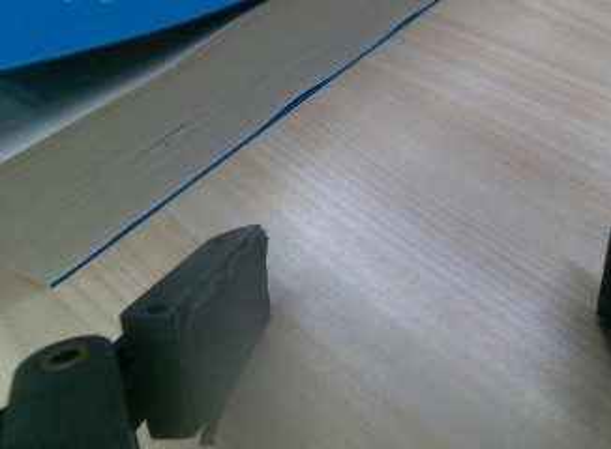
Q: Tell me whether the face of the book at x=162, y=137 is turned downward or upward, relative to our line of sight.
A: Down.
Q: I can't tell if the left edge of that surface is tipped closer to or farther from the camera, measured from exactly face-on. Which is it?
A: Closer.
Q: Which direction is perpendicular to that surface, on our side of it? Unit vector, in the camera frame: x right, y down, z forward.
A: x=0.65, y=0.59, z=-0.49
